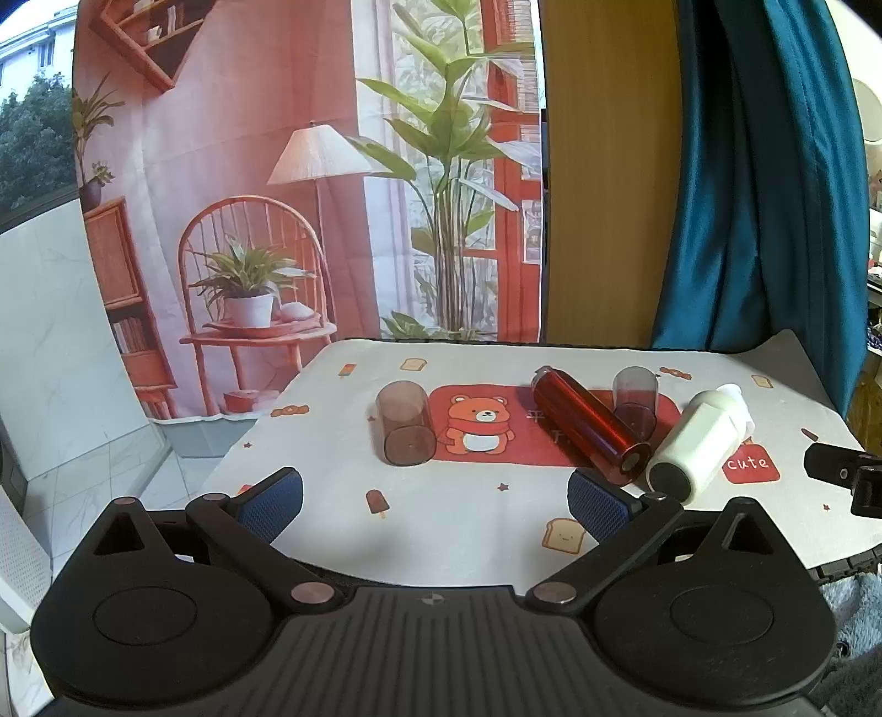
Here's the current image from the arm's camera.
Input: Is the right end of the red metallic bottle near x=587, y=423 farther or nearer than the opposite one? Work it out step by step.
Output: Ends: right x=638, y=474; left x=535, y=373
Axis, left to right (right, down, forward): (0.32, 0.43, -0.85)
Result: nearer
